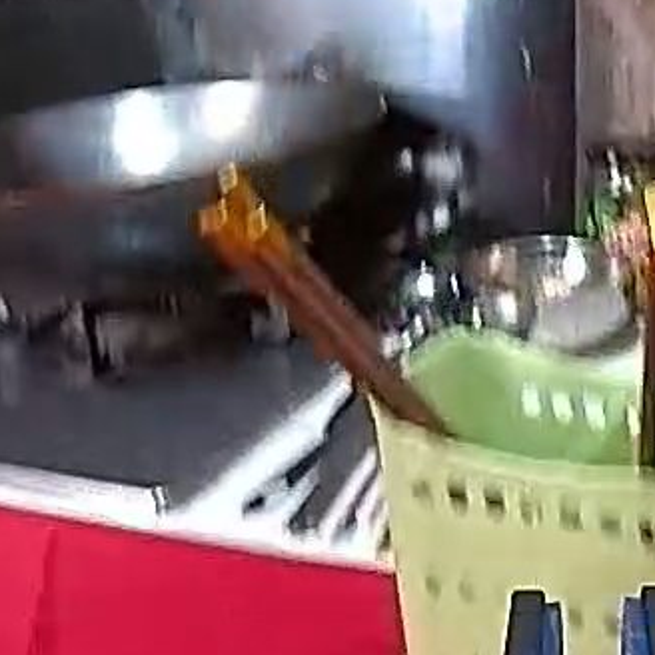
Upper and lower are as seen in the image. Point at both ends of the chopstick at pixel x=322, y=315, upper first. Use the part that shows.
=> x=206, y=188 and x=439, y=440
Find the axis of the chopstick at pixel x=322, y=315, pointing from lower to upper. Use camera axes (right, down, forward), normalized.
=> [-0.57, -0.60, -0.56]
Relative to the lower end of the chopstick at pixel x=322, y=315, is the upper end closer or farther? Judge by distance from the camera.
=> closer
